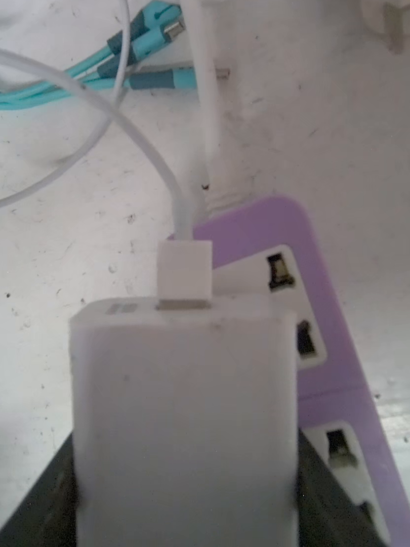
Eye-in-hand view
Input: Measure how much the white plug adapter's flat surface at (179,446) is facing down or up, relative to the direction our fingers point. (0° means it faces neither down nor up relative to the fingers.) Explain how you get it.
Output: Normal (right, down, forward): (0.05, 0.11, -0.99)
Fingers: (-0.06, -0.52, 0.85)
Result: 25 deg up
